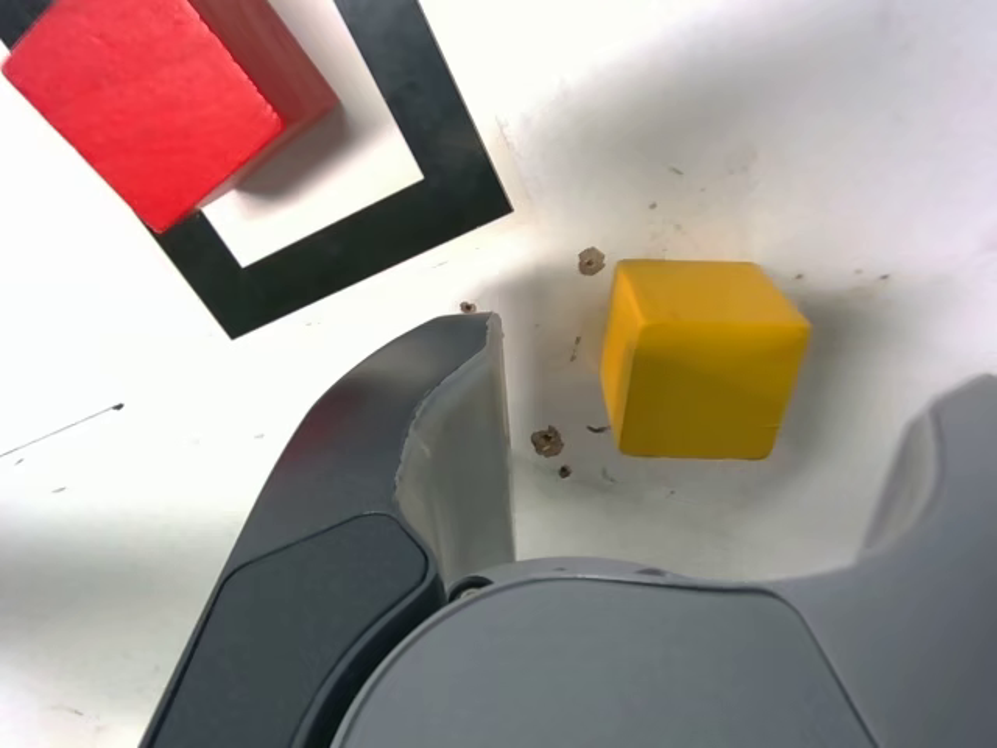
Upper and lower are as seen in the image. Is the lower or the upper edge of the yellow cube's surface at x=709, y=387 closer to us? the upper edge
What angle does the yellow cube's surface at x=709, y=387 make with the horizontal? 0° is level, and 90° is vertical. 2°
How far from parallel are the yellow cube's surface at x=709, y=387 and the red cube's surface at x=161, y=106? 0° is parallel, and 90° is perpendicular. 3°
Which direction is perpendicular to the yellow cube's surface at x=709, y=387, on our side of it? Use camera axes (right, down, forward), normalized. x=-0.05, y=0.48, z=-0.87
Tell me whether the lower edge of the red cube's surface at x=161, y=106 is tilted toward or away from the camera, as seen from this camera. away from the camera
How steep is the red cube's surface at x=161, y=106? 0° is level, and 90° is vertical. 1°
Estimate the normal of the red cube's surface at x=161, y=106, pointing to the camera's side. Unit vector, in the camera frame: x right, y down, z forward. x=-0.02, y=0.51, z=-0.86
